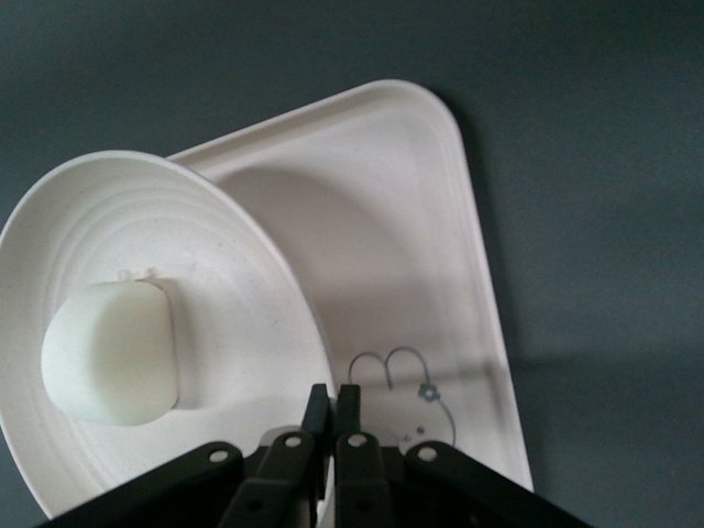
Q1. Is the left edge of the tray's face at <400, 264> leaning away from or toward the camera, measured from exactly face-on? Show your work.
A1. Normal (right, down, forward): (-0.36, 0.14, -0.92)
Result: Away.

